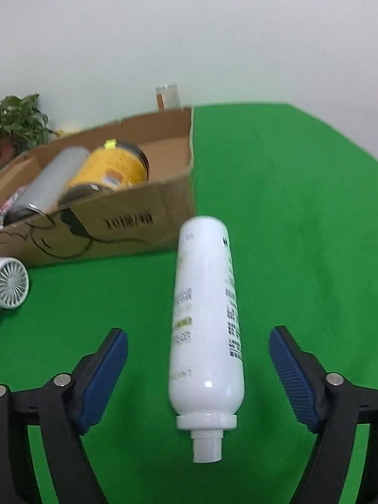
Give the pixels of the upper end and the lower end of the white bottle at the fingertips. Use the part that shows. x=207, y=216 and x=203, y=462
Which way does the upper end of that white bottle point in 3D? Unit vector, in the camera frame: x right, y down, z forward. [0.05, -0.74, 0.67]
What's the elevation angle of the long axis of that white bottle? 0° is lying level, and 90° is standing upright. 2 degrees
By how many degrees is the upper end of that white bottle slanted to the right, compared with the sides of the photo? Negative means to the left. 1
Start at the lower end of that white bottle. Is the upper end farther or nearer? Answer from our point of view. farther
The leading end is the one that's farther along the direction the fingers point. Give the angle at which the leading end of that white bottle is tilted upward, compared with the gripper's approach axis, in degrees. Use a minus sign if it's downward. 36
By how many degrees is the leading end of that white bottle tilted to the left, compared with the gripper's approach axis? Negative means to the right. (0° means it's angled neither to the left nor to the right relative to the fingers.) -2
